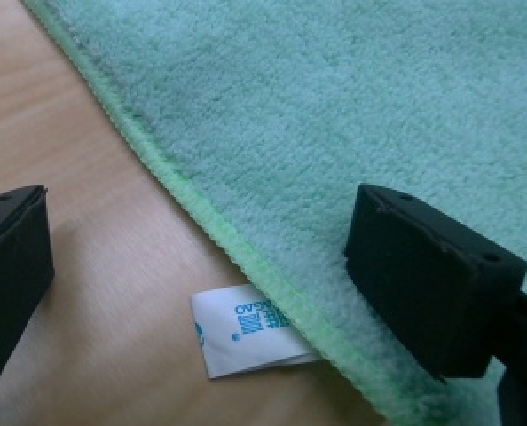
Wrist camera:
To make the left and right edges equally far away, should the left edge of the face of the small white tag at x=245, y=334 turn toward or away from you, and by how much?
turn it away from me by 8°

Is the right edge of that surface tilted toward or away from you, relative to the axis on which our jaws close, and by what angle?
toward by 2°

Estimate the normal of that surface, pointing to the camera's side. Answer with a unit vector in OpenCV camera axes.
x=0.17, y=-0.37, z=-0.91

